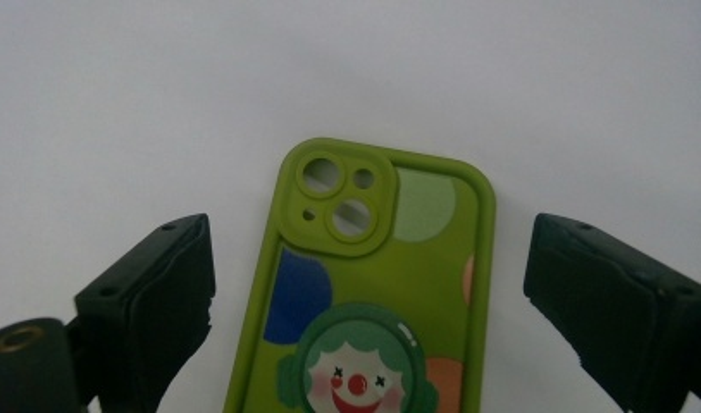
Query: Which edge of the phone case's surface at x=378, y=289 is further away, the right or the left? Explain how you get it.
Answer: Normal (right, down, forward): [0.07, -0.27, -0.96]
Result: Right
